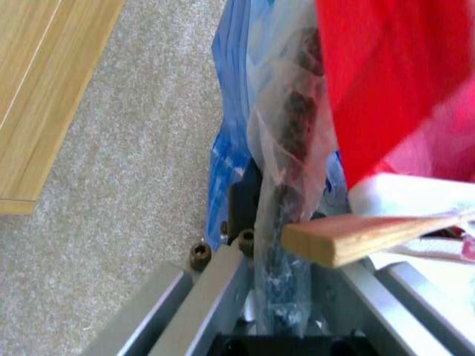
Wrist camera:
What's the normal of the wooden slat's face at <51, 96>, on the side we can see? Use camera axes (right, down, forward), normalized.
x=0.89, y=0.44, z=-0.07
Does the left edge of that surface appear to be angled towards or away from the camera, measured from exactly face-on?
Towards the camera.
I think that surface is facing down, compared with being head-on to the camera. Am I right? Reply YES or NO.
YES
